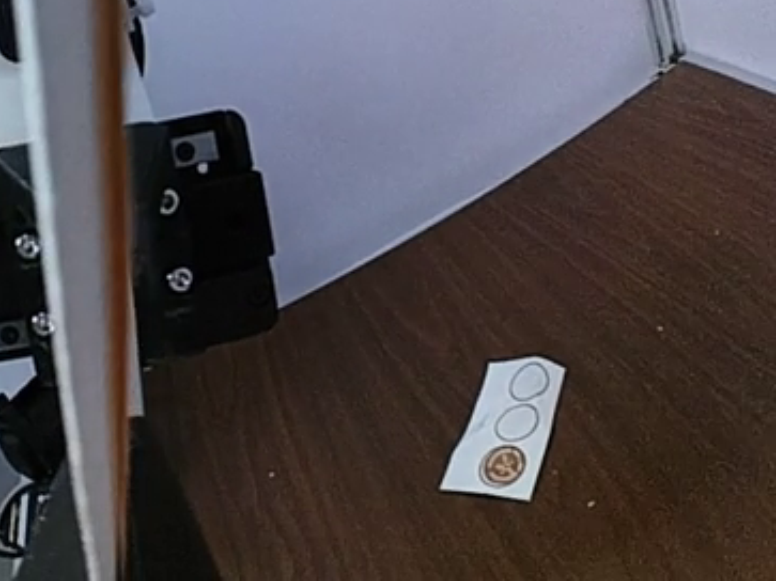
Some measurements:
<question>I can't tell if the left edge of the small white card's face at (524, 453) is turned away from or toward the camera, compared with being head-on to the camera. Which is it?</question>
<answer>away</answer>
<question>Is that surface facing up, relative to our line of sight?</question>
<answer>yes</answer>
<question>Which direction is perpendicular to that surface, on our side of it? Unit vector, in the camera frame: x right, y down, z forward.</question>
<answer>x=-0.32, y=-0.72, z=-0.62</answer>
